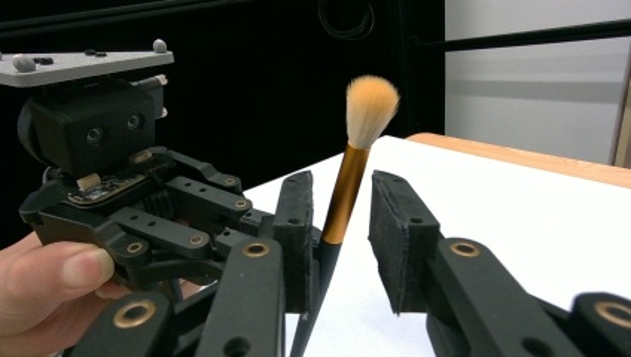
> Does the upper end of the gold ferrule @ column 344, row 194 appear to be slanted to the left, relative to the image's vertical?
no
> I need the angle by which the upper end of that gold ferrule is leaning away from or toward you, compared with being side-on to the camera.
35° toward me
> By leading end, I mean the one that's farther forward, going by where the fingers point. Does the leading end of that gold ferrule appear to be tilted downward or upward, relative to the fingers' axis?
downward
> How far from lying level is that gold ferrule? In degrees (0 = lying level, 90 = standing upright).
66°
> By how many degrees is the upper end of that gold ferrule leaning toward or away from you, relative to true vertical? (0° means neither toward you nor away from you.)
10° toward me
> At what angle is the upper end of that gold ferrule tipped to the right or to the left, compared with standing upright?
22° to the right
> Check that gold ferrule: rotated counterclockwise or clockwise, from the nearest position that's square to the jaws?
clockwise
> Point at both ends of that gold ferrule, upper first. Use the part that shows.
column 359, row 146 and column 329, row 243
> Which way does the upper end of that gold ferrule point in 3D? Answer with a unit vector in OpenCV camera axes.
[0.20, -0.82, -0.54]
